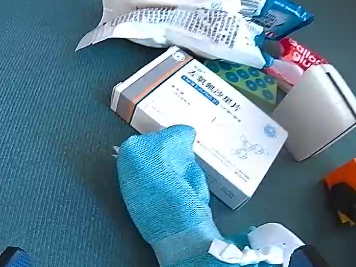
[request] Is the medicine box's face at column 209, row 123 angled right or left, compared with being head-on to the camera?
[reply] right
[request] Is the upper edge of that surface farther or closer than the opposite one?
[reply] farther
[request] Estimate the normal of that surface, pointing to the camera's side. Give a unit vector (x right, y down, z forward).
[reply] [0.29, -0.52, -0.80]
